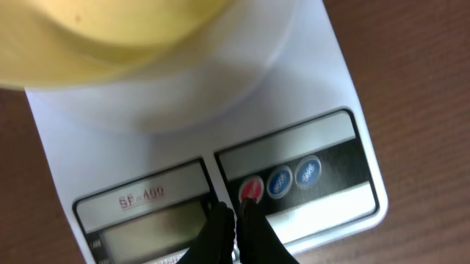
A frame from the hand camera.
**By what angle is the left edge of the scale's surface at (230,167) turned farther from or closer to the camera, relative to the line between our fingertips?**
0°.

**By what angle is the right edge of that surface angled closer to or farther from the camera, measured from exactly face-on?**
1° closer to the camera.

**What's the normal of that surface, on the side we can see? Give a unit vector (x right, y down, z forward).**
[0.00, 0.06, -1.00]

